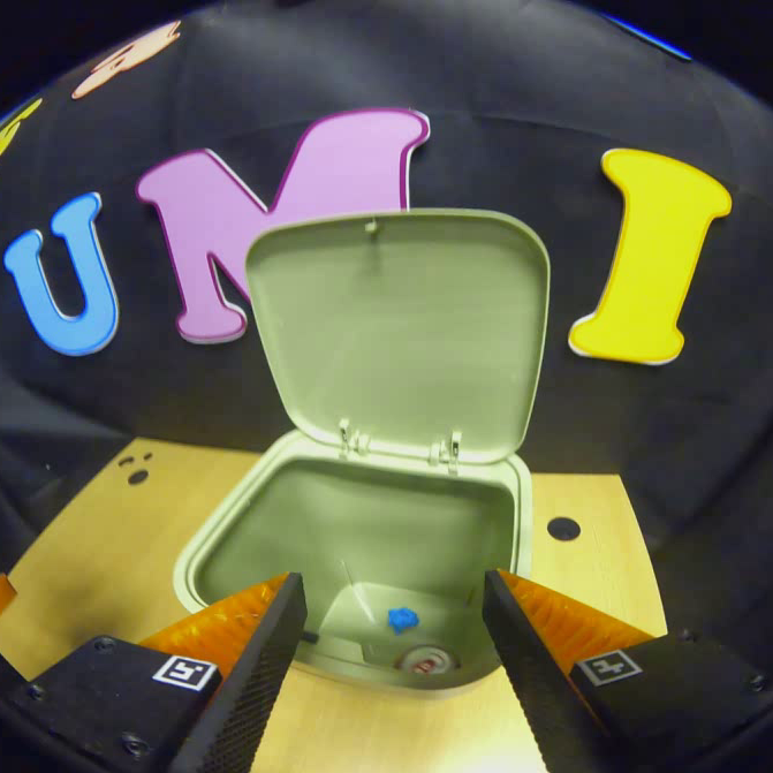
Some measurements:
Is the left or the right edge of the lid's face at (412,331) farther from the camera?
left
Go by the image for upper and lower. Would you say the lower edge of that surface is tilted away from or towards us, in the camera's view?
away
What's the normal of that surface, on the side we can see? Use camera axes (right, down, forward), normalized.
x=-0.29, y=0.51, z=-0.81
